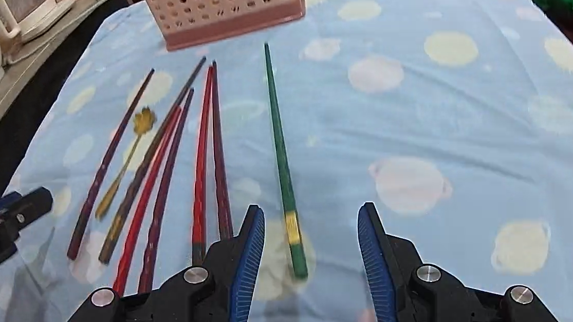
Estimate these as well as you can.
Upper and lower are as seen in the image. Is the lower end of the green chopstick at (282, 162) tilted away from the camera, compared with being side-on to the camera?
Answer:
No.
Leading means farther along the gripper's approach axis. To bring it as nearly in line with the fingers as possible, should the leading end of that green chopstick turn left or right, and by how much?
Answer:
Turn it right by 12 degrees.
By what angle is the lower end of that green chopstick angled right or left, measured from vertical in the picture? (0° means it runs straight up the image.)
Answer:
Right by 9 degrees.
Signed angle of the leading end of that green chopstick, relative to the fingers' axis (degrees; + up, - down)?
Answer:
31
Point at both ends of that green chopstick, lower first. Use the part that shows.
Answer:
(302, 279) and (266, 43)
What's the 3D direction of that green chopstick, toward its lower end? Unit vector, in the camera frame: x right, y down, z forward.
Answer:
[0.12, 0.76, -0.64]
